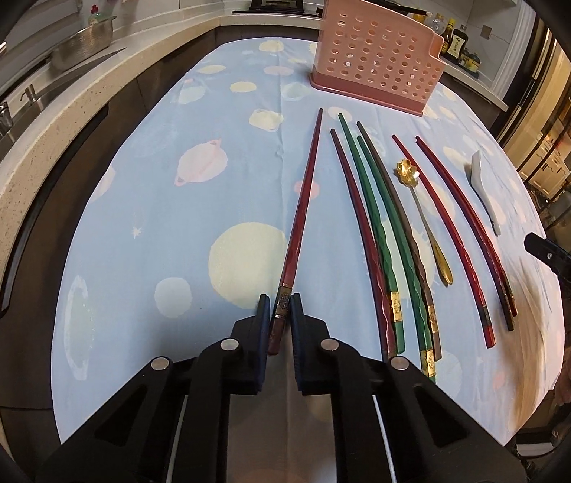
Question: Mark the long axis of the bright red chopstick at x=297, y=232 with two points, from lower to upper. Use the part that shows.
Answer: x=270, y=355 and x=320, y=108

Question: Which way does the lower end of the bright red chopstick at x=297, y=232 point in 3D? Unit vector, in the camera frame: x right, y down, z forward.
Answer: [-0.20, 0.86, -0.47]

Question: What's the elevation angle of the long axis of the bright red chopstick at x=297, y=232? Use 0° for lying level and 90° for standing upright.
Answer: 0 deg

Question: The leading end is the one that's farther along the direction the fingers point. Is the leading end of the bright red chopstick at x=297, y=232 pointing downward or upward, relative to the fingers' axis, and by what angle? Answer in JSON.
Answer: {"direction": "up", "degrees": 46}

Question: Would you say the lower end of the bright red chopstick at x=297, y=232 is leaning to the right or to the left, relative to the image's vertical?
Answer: left

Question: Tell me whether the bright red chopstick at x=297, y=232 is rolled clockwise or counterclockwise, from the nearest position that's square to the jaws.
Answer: CW

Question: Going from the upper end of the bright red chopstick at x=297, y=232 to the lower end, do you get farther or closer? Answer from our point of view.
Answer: closer

